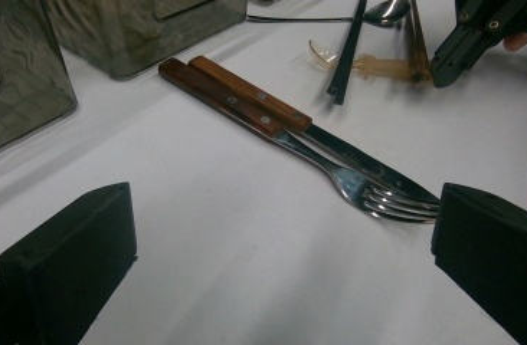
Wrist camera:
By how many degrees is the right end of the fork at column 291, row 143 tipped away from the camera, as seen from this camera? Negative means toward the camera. -16
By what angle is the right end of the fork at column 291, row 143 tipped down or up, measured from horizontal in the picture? down by 33°
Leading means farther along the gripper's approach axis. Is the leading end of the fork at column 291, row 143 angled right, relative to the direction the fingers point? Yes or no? no
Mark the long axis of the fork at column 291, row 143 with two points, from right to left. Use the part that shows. column 426, row 231 and column 162, row 60
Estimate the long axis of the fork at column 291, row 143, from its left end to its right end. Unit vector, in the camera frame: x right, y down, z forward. (0.80, 0.56, -0.24)
